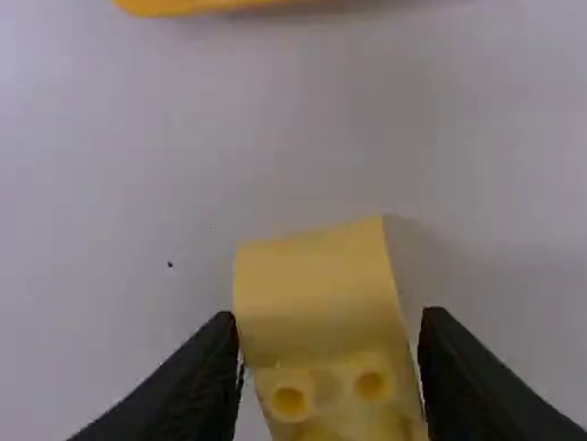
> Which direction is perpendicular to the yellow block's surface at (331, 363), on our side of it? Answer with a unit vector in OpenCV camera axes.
x=-0.10, y=0.32, z=-0.94
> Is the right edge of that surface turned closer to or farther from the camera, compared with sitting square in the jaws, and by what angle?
1 deg closer.
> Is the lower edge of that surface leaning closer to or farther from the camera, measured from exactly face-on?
Farther.
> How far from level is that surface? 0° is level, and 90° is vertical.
4 deg.
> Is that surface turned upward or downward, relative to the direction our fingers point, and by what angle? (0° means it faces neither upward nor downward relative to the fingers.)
14 deg up.
